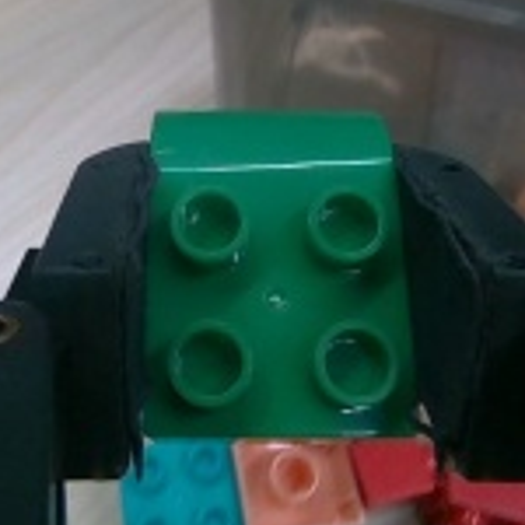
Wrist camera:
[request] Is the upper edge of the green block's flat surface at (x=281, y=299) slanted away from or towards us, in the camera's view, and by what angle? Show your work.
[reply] Normal (right, down, forward): x=0.05, y=-0.10, z=-0.99
Result: Away from us by 3 degrees
